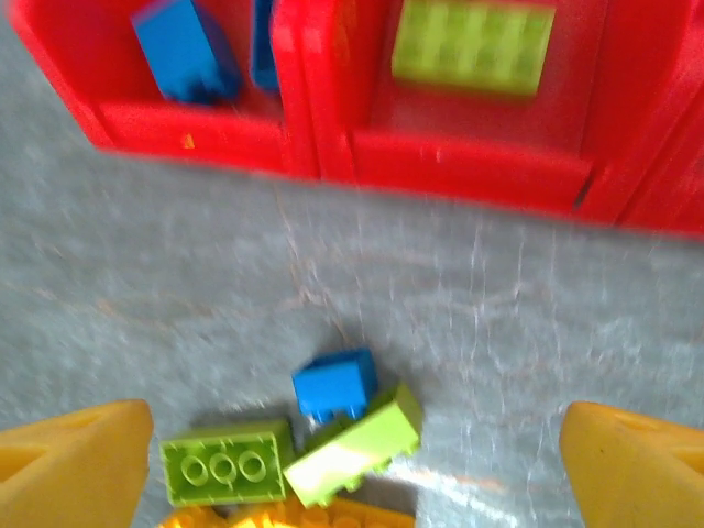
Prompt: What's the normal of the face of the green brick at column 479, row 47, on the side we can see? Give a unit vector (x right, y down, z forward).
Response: [-0.21, 0.08, -0.97]

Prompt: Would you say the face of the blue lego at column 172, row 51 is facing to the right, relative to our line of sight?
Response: no

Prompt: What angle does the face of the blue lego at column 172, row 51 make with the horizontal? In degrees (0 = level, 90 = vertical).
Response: 2°

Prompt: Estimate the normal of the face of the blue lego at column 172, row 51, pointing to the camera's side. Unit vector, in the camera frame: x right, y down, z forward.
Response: [-0.22, 0.06, -0.97]

